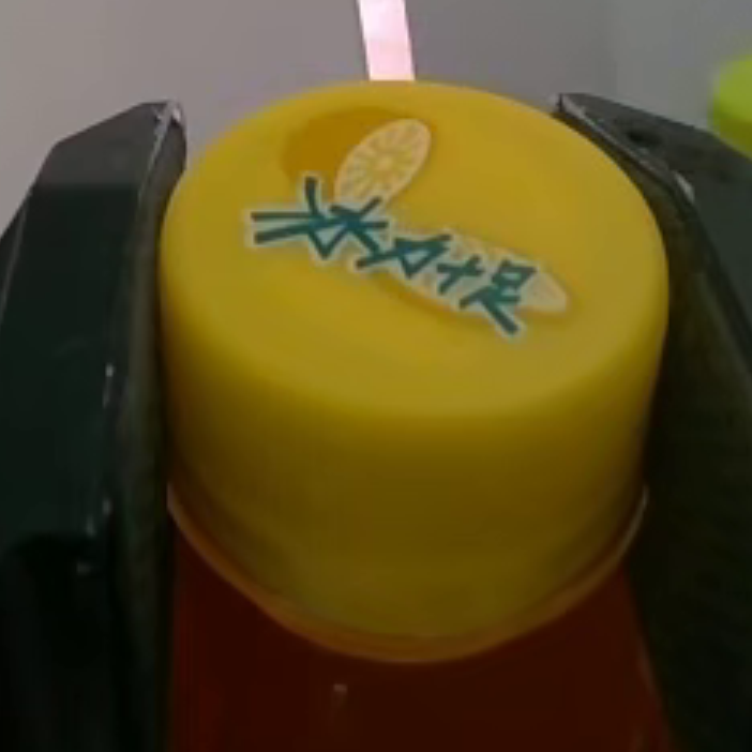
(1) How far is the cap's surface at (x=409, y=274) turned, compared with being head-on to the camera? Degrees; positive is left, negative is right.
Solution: -4
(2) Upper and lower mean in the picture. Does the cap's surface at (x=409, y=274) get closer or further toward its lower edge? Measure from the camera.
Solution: Closer.
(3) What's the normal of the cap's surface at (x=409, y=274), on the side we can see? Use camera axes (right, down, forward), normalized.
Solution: x=0.04, y=-0.68, z=-0.73
